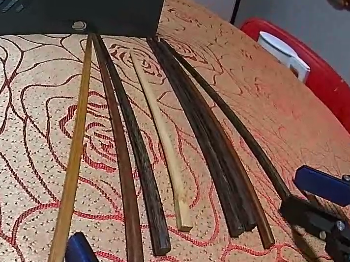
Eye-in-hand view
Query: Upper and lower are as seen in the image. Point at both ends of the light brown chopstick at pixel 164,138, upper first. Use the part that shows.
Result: 130,50 and 188,230
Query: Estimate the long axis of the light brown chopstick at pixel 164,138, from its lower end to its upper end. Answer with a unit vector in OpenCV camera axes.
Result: [-0.24, -0.63, 0.73]
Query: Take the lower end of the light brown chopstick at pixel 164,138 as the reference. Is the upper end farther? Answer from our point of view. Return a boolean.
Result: True
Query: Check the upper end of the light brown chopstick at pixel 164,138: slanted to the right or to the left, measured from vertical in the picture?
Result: To the left
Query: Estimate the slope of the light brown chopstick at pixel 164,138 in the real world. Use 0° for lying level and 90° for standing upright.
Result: 1°
